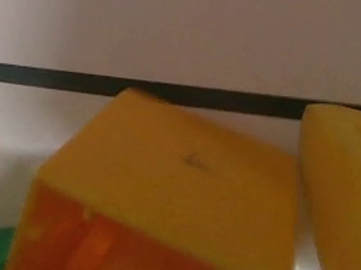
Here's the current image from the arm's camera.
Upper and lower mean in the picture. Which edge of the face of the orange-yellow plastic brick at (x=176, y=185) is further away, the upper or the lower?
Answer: upper
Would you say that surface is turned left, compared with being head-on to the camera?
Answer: no
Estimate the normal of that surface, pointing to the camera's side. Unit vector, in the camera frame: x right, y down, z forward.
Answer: x=0.26, y=-0.87, z=-0.41
